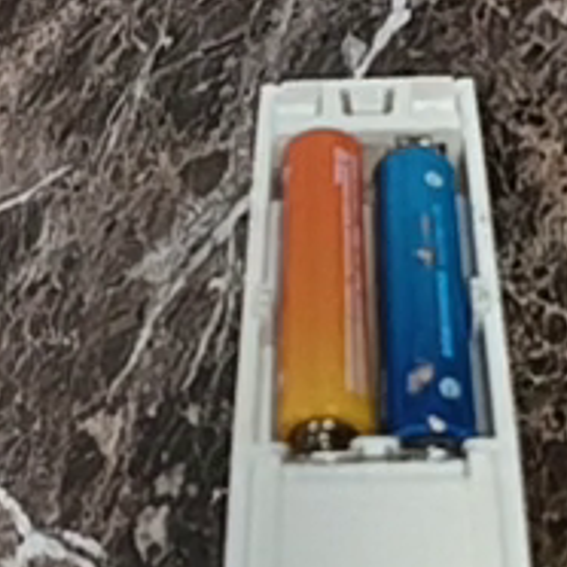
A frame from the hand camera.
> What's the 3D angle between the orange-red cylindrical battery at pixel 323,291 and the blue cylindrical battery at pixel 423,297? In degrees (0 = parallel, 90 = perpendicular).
1 degree
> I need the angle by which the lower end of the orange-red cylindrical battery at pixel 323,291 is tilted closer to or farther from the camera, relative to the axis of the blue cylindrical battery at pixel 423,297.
0 degrees
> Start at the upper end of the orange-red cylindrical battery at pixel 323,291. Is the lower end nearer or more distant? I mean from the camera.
nearer
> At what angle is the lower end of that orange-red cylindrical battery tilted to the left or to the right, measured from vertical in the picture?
2 degrees right
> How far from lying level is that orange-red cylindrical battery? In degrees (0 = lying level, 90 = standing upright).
14 degrees
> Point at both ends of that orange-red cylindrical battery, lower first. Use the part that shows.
327,449 and 319,132
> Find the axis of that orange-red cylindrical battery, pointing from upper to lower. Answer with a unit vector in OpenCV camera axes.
[0.00, 0.77, -0.64]
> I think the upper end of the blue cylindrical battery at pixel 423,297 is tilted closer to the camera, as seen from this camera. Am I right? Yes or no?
no
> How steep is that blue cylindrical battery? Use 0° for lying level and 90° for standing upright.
14 degrees
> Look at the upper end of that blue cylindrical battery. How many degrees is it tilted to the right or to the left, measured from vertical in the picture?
4 degrees left
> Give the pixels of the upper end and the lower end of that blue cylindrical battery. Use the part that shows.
410,147 and 434,447
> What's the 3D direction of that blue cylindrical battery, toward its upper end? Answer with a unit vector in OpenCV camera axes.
[0.02, -0.77, 0.64]
